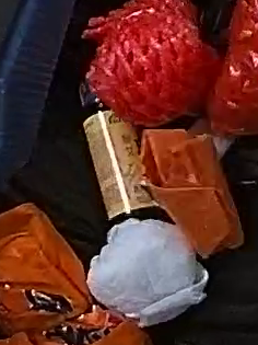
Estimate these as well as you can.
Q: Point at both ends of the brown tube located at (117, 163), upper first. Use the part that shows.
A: (104, 110) and (130, 215)
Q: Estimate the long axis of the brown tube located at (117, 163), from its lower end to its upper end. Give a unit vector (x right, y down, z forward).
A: (-0.21, -0.94, 0.26)
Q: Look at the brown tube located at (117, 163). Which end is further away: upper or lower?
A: the upper end
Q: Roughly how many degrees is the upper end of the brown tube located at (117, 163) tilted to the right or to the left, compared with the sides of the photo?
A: 14° to the left
